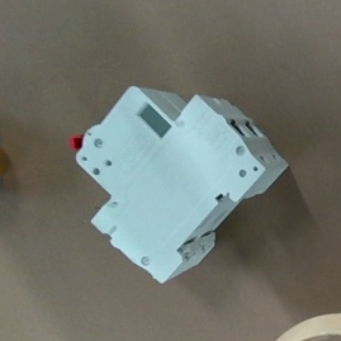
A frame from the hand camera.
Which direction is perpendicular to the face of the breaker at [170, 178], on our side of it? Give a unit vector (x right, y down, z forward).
(-0.48, 0.06, -0.88)
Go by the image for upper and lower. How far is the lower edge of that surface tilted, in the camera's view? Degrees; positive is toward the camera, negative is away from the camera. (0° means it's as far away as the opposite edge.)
-5
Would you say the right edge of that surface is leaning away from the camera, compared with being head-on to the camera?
no
